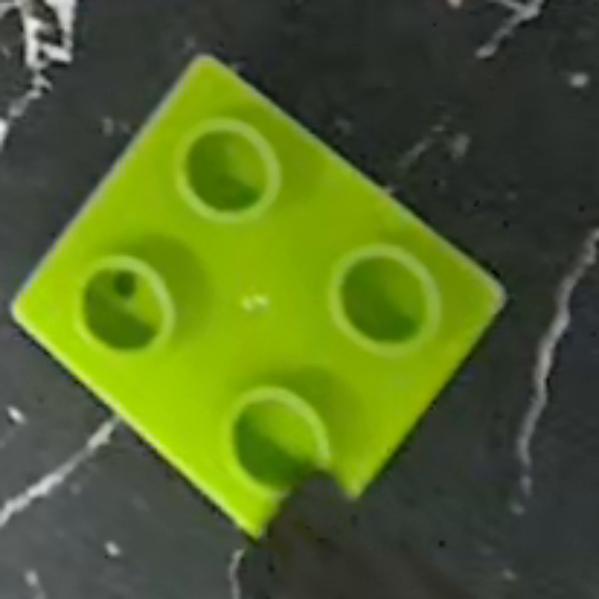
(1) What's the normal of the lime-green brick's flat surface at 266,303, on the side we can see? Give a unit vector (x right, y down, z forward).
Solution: [0.05, 0.02, -1.00]
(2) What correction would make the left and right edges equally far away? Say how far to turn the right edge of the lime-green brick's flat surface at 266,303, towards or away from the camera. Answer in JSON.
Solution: {"turn": "towards", "degrees": 2}
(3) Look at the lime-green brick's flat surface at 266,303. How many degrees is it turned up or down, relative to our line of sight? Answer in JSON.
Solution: {"direction": "down", "degrees": 2}
